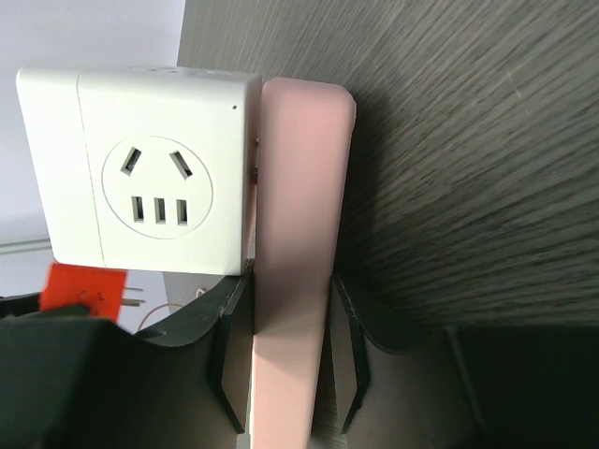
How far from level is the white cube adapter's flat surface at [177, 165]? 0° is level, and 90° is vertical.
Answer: 64°
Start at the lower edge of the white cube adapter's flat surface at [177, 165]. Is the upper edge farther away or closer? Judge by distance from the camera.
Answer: closer
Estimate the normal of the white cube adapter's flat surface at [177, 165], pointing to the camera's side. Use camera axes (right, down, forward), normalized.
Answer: x=0.02, y=0.43, z=-0.90
